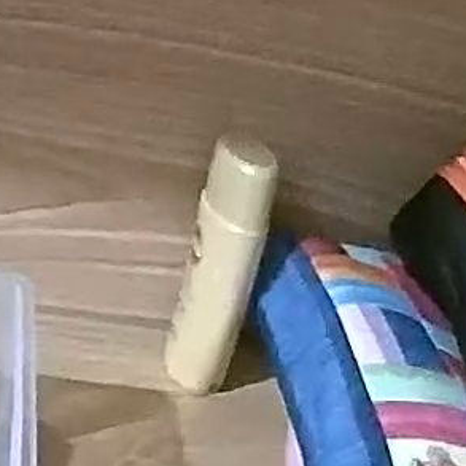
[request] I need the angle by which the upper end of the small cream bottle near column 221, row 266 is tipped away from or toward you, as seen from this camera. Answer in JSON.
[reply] {"direction": "toward", "degrees": 27}
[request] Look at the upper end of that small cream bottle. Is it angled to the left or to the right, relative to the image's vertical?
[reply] Right.
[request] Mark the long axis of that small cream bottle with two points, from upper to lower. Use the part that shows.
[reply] column 252, row 140 and column 186, row 391
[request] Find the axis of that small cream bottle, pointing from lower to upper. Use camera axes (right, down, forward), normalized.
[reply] x=0.24, y=-0.88, z=-0.41
